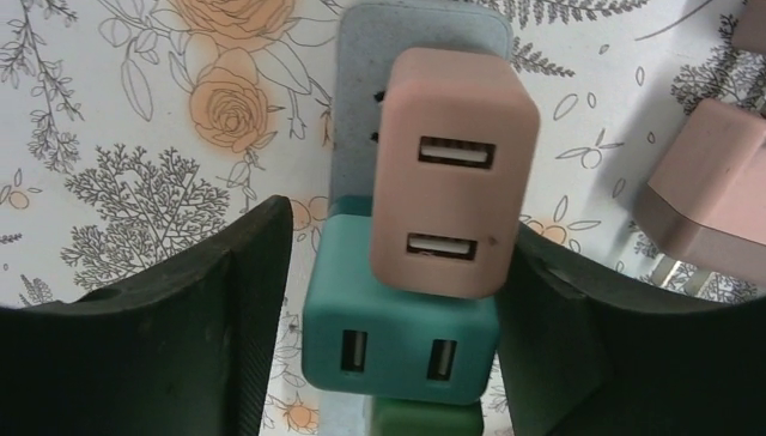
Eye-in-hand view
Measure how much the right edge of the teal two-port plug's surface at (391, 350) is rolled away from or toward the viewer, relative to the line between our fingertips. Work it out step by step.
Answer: Normal (right, down, forward): (-0.06, 0.50, -0.87)
Line between the fingertips: (1.00, 0.00, -0.01)
Result: Toward by 3°.
